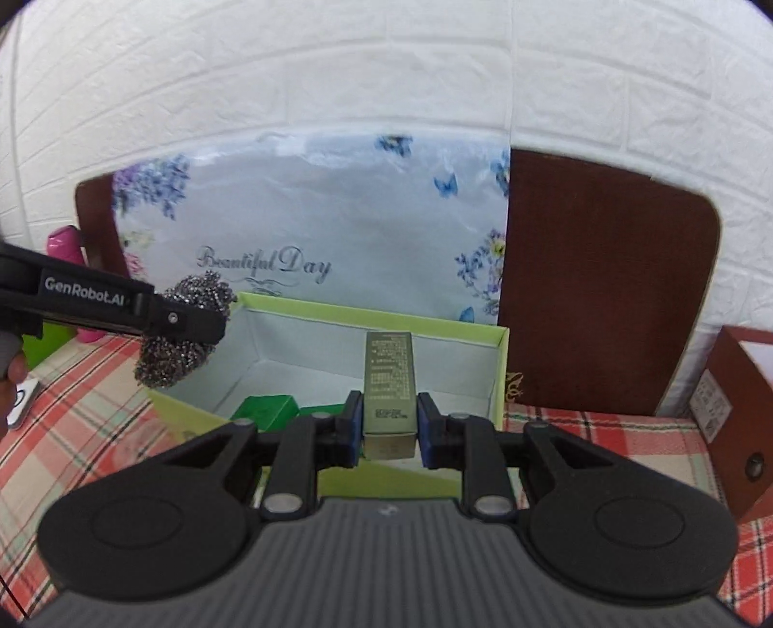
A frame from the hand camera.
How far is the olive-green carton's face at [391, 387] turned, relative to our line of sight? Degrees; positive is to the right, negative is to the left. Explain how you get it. Normal (right, down, forward): x=-0.05, y=-0.81, z=-0.59
Result: -3
